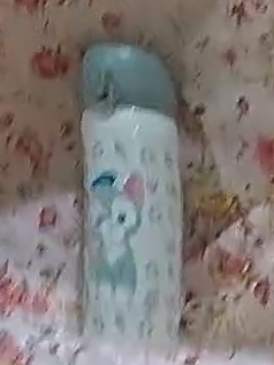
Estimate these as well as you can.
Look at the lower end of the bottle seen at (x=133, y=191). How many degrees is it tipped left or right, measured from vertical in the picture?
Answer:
3 degrees right
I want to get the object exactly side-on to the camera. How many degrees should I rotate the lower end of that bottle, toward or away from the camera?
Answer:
turn it 4 degrees away from the camera
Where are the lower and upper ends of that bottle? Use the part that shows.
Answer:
(x=133, y=342) and (x=119, y=42)
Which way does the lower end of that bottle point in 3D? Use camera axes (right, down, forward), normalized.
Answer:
x=-0.04, y=1.00, z=-0.08
